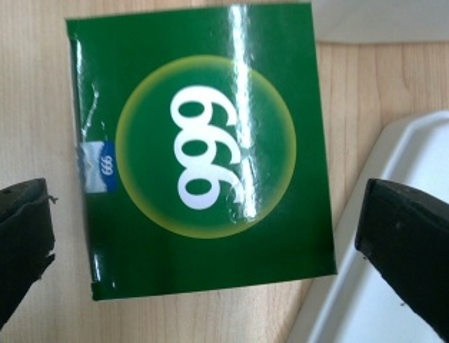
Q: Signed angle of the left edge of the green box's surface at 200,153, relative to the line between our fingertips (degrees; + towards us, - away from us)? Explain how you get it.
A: Normal (right, down, forward): (0.16, 0.01, -0.99)
Line between the fingertips: (0.99, 0.01, 0.15)
Result: 0
